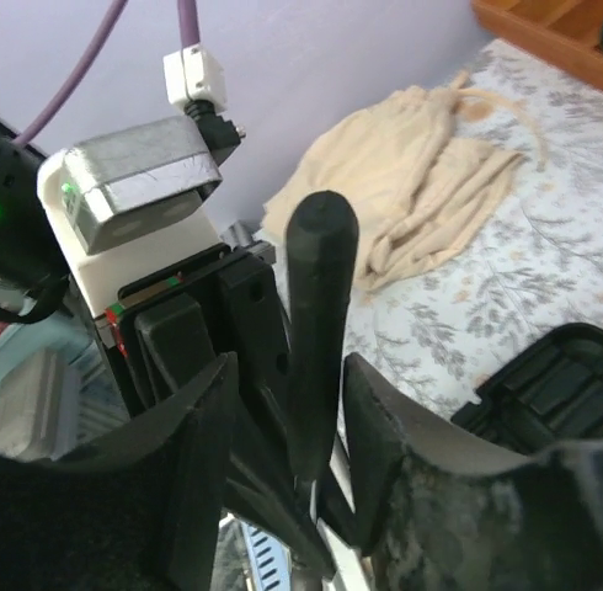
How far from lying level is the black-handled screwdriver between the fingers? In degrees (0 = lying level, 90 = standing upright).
54°
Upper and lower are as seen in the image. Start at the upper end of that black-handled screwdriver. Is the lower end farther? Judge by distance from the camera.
Yes
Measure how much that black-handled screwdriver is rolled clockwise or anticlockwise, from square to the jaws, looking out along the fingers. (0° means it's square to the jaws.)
1° clockwise
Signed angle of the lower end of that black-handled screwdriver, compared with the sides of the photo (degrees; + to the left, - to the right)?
4
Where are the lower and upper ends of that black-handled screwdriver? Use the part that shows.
[307, 484] and [327, 191]
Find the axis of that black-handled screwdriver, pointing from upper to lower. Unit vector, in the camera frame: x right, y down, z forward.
x=-0.02, y=0.75, z=0.66
